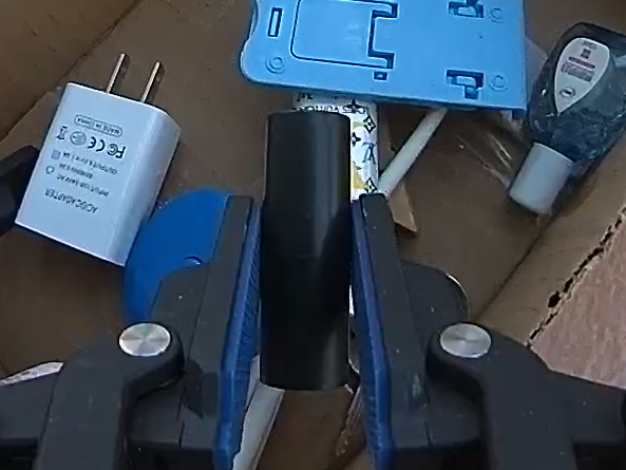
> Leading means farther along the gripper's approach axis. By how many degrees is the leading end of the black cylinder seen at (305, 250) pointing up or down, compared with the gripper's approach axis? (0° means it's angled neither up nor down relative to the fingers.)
up by 57°
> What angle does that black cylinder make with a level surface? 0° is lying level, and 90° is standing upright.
6°
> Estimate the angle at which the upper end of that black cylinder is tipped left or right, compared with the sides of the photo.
right by 3°
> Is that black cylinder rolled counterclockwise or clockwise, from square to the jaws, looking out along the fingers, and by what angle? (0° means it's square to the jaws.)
clockwise by 3°
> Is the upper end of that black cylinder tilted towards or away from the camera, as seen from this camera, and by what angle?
0°
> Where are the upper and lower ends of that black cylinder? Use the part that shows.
(312, 110) and (297, 390)
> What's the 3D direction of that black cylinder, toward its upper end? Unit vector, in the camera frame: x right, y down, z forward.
x=0.05, y=-1.00, z=0.03
